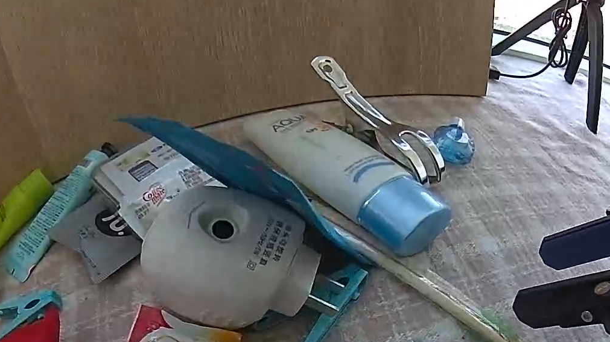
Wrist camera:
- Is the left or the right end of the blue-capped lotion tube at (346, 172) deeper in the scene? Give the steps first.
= Ends: right (436, 239); left (250, 115)
Axis, left to right (right, down, forward): [0.63, 0.45, -0.63]
Result: the left end
